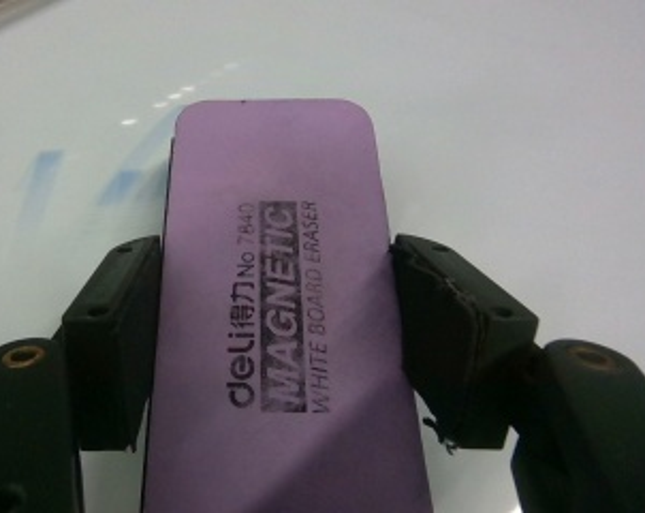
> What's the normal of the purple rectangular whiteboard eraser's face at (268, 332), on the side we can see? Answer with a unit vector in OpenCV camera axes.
(0.19, -0.44, -0.88)
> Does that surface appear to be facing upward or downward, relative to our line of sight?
Upward.
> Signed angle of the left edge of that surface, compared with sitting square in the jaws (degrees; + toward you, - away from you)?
1
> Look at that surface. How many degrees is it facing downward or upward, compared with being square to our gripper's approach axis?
44 degrees upward.
